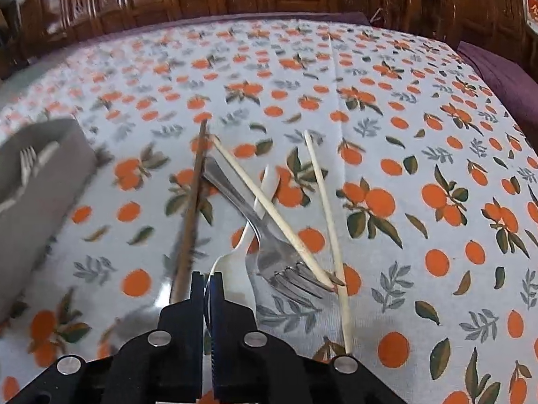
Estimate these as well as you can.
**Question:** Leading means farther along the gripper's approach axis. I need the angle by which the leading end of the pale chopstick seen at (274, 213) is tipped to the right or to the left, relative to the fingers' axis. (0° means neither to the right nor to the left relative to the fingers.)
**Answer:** left by 25 degrees

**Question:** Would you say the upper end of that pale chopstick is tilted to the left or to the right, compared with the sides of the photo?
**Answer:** left

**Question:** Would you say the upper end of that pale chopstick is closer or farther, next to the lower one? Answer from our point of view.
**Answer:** farther

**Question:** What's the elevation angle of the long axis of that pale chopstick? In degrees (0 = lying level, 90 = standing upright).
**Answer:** 0 degrees

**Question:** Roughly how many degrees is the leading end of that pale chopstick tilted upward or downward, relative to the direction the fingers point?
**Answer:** up by 30 degrees

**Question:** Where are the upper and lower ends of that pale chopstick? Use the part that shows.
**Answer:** (211, 136) and (333, 293)

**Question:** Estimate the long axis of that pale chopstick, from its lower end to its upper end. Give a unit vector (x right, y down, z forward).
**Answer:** x=-0.51, y=-0.64, z=0.58

